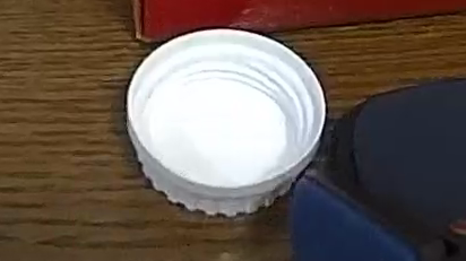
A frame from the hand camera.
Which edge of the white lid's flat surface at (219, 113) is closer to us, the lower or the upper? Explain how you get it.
Normal (right, down, forward): x=0.07, y=-0.52, z=-0.85
Result: lower
